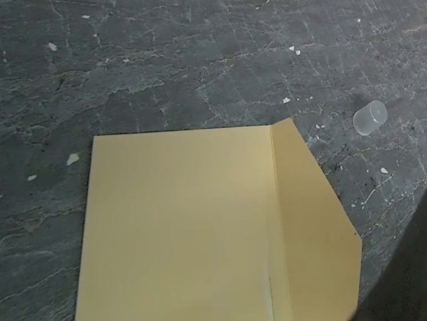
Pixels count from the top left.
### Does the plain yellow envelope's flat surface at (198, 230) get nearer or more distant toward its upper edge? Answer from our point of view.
More distant

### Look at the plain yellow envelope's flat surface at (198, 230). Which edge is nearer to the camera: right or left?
The left edge

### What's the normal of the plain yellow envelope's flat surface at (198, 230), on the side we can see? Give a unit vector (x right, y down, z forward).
[0.44, -0.33, -0.83]

